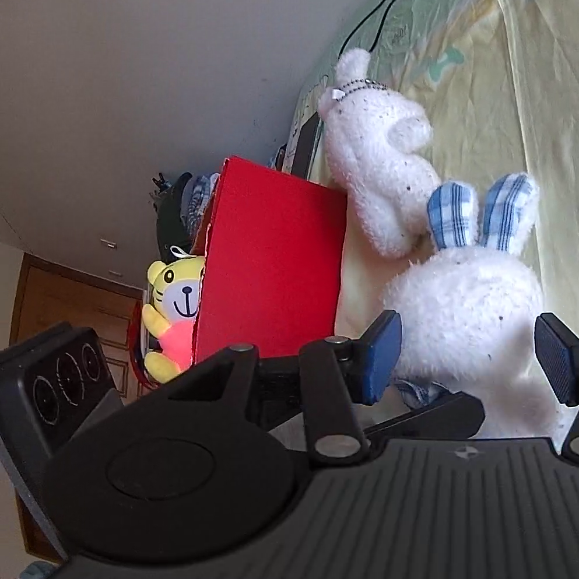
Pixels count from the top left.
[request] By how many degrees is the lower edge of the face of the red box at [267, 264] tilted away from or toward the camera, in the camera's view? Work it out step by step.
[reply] Normal (right, down, forward): x=0.35, y=-0.26, z=-0.90
Result: toward by 19 deg
